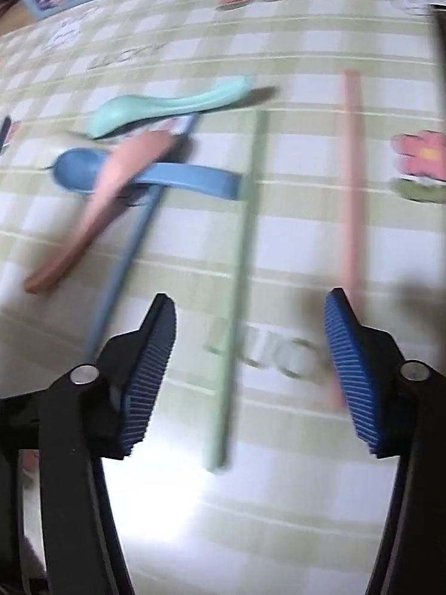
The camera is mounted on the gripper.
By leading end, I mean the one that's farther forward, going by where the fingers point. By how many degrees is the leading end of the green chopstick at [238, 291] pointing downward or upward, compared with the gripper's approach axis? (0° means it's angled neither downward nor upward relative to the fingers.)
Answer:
47 deg up
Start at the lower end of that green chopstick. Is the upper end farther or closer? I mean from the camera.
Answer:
Farther
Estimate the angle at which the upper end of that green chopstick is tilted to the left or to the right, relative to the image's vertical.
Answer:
7 deg right
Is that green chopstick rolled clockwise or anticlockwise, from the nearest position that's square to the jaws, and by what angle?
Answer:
9 deg clockwise
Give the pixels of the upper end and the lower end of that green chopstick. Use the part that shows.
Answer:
[261, 108] and [215, 471]
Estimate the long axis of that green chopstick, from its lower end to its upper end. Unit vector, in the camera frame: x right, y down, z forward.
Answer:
x=0.14, y=-0.96, z=0.25
